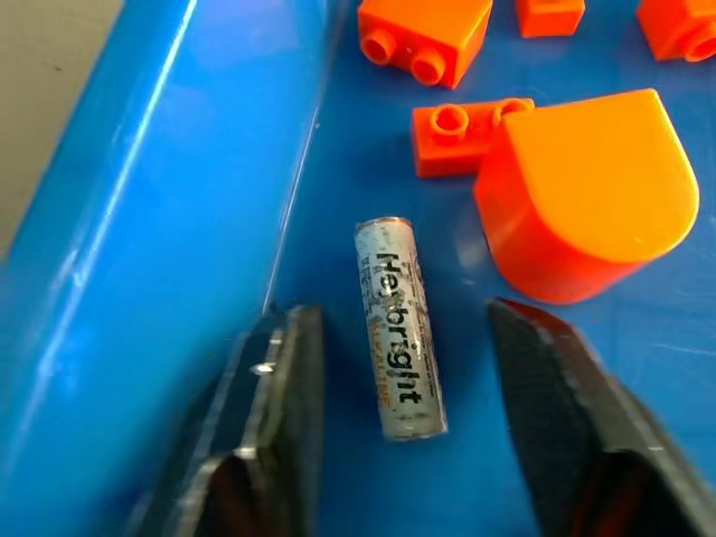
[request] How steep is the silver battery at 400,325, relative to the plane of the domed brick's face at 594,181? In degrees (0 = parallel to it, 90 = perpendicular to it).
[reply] 3 deg.
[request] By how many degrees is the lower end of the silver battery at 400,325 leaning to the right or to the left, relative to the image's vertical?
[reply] 9 deg to the right.
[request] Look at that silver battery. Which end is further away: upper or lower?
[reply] The upper end.
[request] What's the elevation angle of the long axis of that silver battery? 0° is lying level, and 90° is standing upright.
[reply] 0 deg.
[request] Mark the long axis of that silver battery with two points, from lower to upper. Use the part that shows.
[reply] 418,439 and 383,217
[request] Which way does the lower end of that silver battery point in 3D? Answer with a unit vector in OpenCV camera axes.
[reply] [0.13, 0.95, -0.29]
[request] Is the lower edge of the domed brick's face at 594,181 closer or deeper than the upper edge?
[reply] Closer.
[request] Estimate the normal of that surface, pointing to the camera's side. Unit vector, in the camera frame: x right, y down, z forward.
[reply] [-0.02, -0.34, -0.94]
